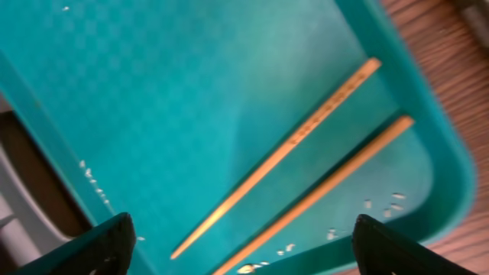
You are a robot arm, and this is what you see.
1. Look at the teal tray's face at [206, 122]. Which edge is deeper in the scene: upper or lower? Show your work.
Normal (right, down, forward): x=-0.30, y=0.24, z=-0.92
Result: the lower edge
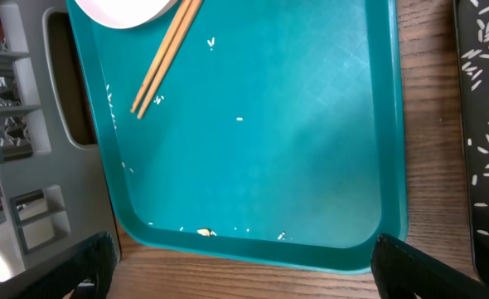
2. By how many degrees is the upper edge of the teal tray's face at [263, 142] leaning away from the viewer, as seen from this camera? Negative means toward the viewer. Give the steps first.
Normal (right, down, forward): x=-0.44, y=0.20, z=-0.87
Result: -11
